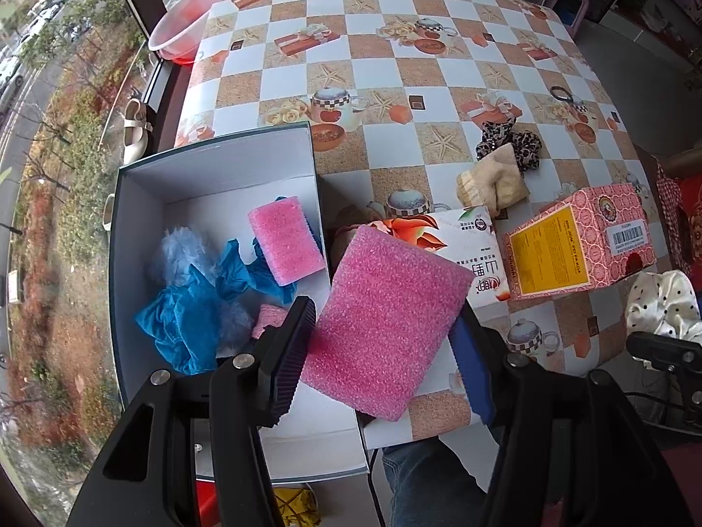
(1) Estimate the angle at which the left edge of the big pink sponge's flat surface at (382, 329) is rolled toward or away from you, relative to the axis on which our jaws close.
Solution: 5 deg away
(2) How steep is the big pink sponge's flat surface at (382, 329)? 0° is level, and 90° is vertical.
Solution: 15 deg
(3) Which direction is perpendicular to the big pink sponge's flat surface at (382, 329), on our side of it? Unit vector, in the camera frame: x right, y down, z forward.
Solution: (-0.16, 0.03, -0.99)
